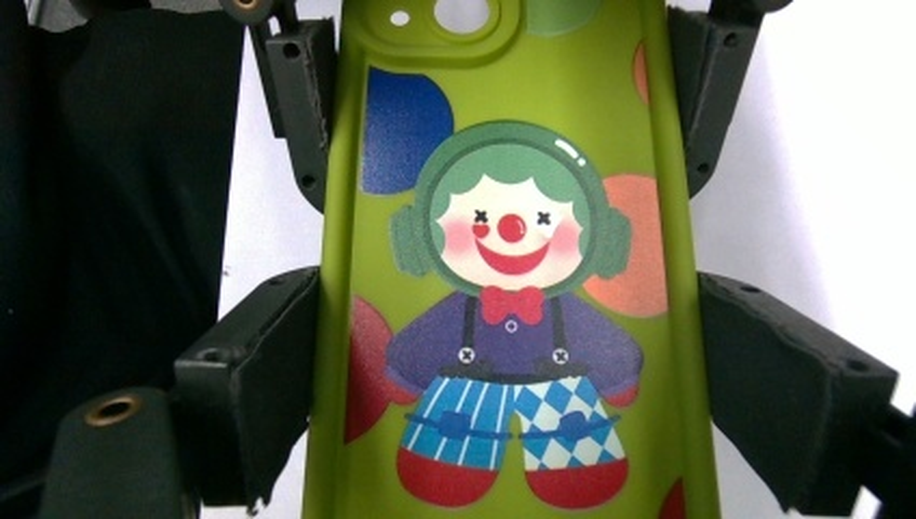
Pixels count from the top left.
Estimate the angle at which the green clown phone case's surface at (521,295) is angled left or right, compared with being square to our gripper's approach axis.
1 degree right
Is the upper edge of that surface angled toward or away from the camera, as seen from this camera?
away
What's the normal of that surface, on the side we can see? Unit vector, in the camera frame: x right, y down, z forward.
x=0.02, y=-0.21, z=-0.98
